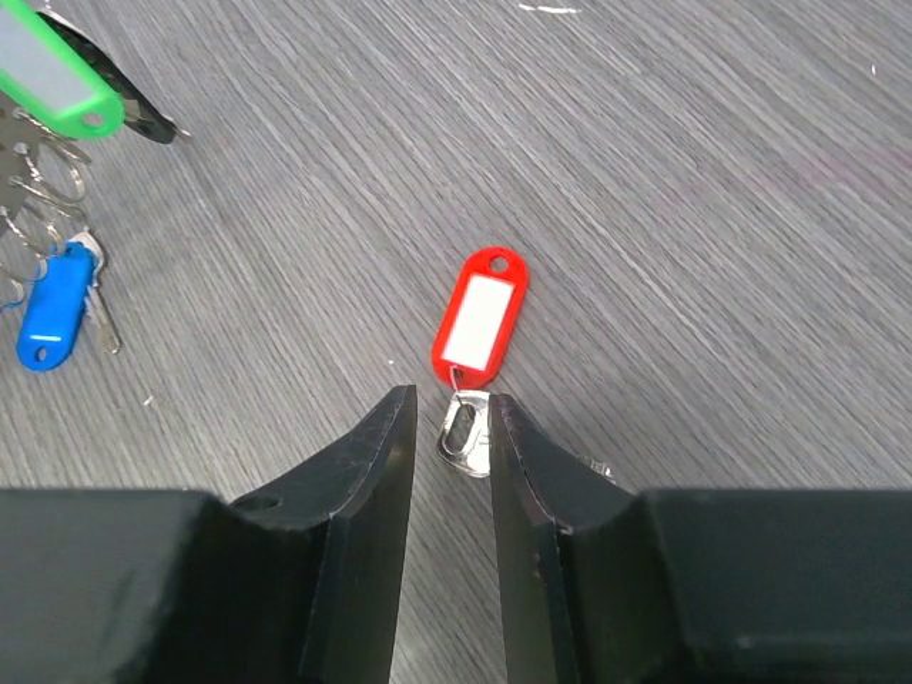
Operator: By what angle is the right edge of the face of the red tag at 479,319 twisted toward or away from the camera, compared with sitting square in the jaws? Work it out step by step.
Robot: Normal (right, down, forward): (-0.16, -0.32, -0.94)
Line between the fingertips: (1.00, 0.01, 0.00)
Result: toward the camera by 9°
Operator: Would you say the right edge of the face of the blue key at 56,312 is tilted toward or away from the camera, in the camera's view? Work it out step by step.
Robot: Normal (right, down, forward): (-0.12, -0.23, -0.97)
Result: toward the camera
